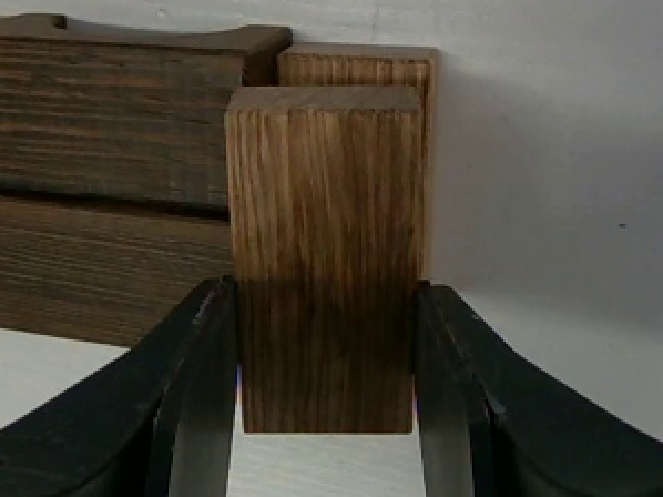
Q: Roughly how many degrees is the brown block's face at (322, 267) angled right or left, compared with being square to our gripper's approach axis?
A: left by 4 degrees
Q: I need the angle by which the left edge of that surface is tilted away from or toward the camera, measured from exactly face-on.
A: away by 5 degrees
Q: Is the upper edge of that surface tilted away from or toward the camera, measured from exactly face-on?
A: toward
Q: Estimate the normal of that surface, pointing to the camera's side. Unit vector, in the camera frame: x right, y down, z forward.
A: x=-0.07, y=0.38, z=-0.92
